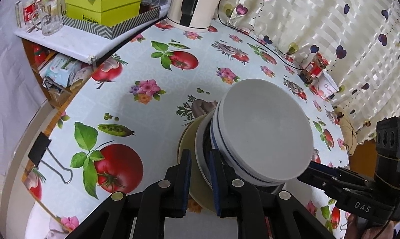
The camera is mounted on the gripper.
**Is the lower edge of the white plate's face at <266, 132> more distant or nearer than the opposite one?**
nearer

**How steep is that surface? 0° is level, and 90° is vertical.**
7 deg

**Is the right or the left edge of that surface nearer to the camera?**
the left edge

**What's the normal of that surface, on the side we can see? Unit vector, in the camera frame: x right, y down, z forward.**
(0.19, -0.50, -0.85)

